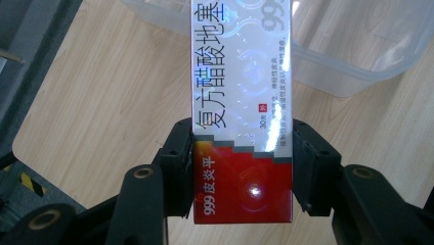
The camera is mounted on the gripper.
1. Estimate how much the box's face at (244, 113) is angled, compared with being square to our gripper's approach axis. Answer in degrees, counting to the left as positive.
2
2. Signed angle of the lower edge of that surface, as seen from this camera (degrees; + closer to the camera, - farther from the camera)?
2
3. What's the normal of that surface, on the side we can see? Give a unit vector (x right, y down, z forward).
(-0.03, 0.01, -1.00)
